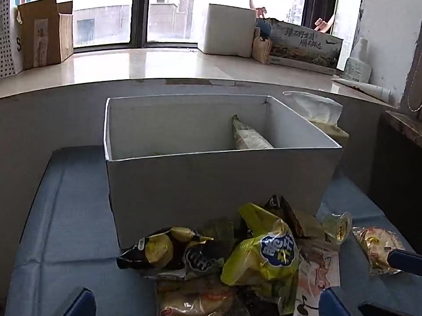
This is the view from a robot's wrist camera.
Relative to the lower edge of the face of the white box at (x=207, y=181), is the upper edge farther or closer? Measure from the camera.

Closer.

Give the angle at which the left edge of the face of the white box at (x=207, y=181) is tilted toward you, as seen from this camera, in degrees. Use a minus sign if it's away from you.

22

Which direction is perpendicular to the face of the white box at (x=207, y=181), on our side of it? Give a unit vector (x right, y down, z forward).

x=0.32, y=0.49, z=-0.81

